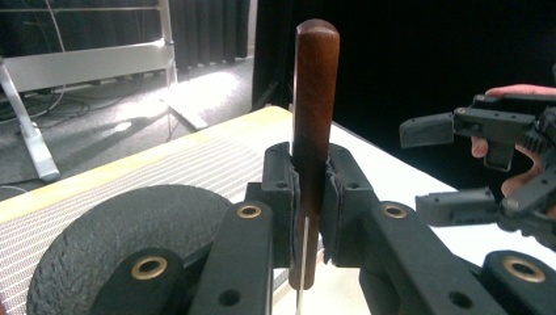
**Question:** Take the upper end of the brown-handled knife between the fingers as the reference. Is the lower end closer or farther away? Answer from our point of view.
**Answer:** Farther away.

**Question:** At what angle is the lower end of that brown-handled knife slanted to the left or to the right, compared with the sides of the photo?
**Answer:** 2 degrees left.

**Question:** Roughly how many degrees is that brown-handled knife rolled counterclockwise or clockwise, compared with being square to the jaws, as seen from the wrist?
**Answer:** 0 degrees.

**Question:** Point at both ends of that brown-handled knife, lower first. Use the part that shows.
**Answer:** [305, 290] and [317, 20]

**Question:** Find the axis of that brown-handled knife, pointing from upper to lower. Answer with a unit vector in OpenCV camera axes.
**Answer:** x=0.00, y=0.93, z=0.37

